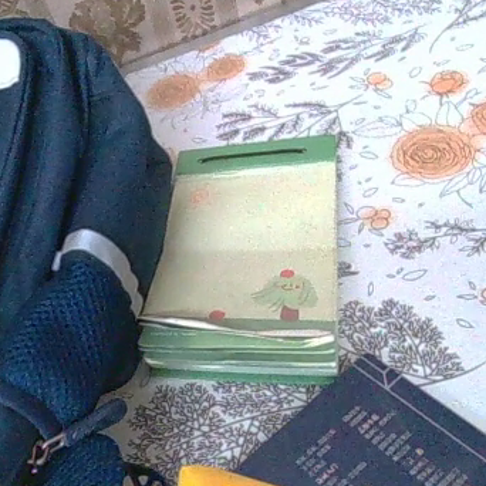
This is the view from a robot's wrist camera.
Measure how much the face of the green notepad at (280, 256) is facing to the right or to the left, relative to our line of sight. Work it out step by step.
Normal (right, down, forward): (-0.15, -0.66, -0.73)
Result: to the left by 8 degrees
